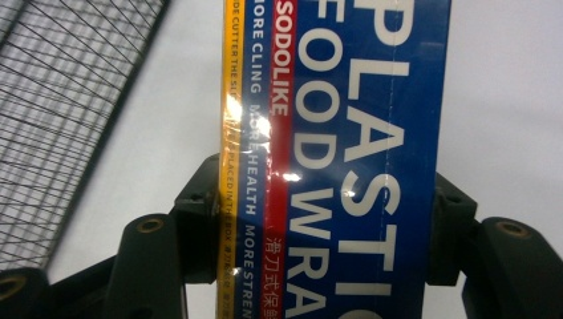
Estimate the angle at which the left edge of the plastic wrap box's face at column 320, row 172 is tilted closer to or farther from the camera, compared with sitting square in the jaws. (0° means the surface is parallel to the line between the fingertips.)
3 degrees farther from the camera
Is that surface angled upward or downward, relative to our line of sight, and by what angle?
5 degrees downward
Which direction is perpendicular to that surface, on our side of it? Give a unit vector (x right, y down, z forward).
x=-0.05, y=0.05, z=-1.00
